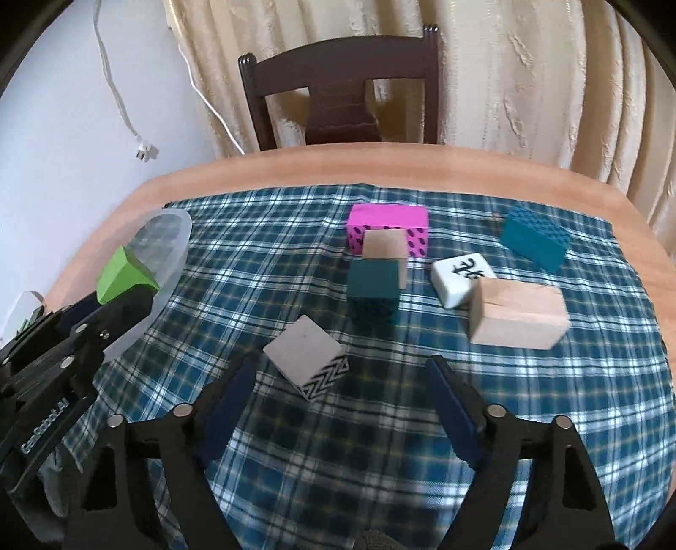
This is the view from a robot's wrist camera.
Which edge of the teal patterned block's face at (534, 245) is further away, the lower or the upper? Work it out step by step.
Normal (right, down, forward): x=-0.72, y=0.54, z=-0.43
Result: Lower.
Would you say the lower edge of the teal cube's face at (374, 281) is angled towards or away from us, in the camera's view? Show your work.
Normal (right, down, forward): x=-0.14, y=-0.66, z=-0.74
Result: Towards.
